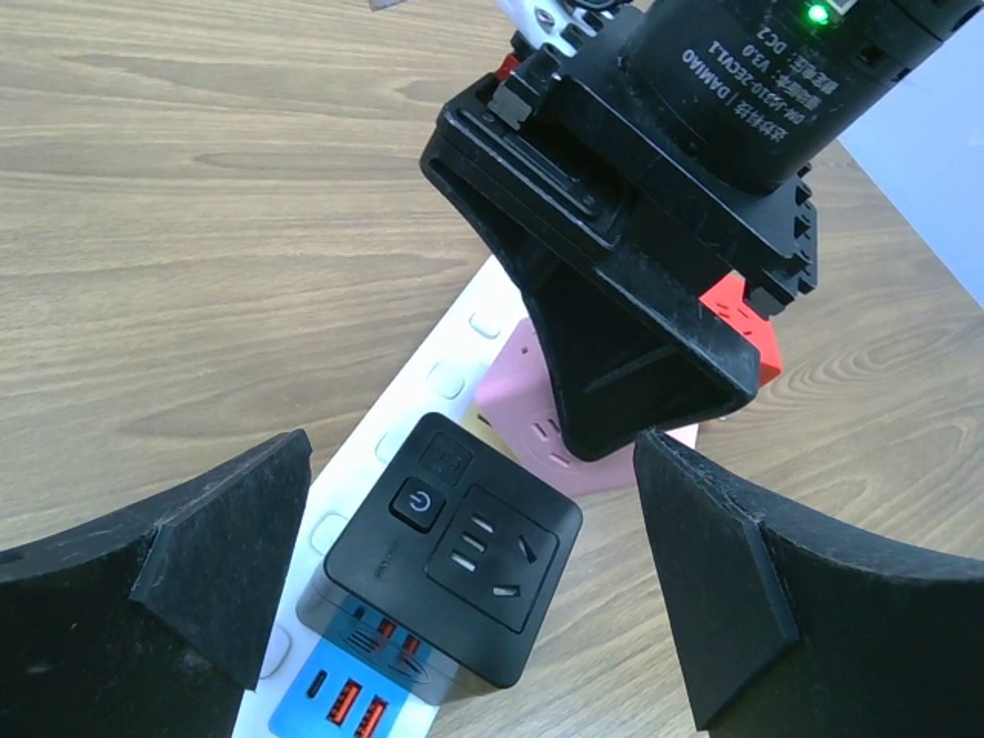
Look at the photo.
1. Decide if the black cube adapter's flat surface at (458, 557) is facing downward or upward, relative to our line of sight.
up
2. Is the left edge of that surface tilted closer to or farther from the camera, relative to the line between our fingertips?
closer
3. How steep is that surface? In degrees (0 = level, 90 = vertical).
3 deg
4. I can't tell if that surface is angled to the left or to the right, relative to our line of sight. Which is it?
right
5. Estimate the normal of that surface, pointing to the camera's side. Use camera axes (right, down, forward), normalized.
(0.34, -0.50, -0.80)
